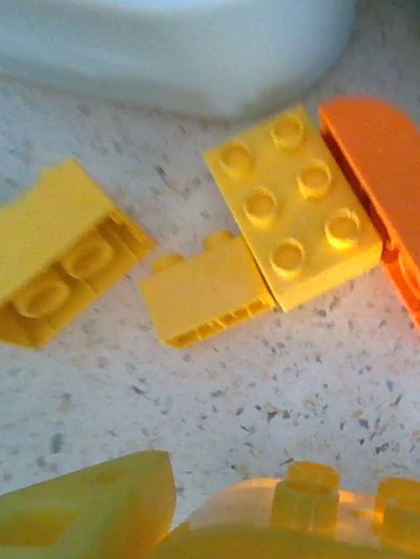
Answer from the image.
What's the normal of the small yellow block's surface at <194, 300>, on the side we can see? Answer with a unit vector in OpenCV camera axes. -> (-0.35, -0.19, -0.92)
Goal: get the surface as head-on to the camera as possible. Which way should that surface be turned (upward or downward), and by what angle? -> turn it down by 9°
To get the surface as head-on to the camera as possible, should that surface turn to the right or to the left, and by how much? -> turn it right by 22°
